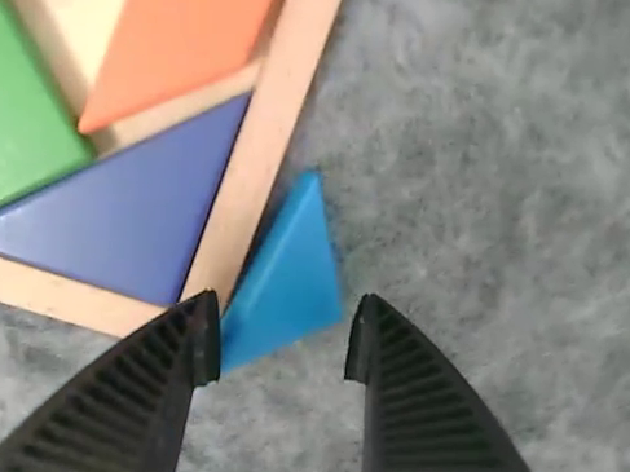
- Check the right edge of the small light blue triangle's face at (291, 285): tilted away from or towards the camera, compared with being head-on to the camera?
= Away
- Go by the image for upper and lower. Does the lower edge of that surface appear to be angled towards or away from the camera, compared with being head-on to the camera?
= Away
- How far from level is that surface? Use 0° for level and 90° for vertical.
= 8°
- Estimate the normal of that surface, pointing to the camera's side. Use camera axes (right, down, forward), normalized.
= (0.26, 0.22, -0.94)
